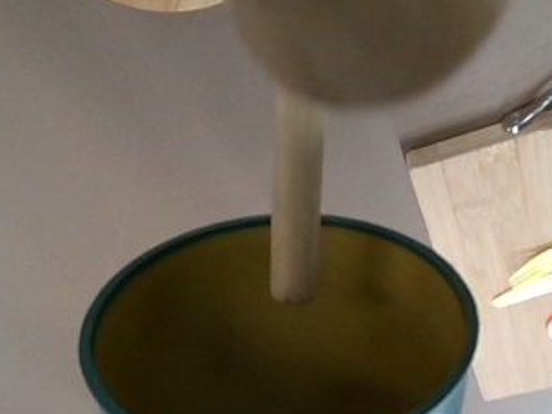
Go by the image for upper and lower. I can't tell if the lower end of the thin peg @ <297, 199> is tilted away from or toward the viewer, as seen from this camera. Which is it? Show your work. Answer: Ends: lower <290, 301>; upper <304, 89>
Axis, upper to lower (right, down, forward): (-0.05, 0.94, 0.34)
Result: Away.
